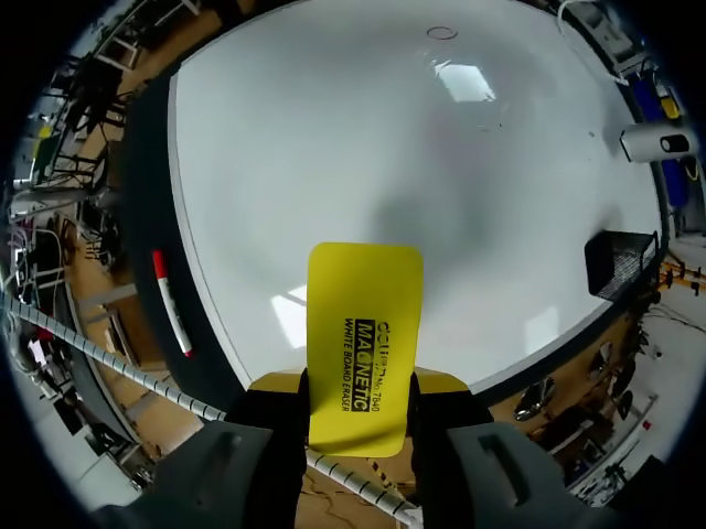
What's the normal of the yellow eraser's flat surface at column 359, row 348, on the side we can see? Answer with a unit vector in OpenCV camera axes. x=0.00, y=-0.08, z=-1.00
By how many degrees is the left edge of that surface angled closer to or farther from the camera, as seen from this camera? 1° closer
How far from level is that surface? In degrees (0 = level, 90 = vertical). 12°
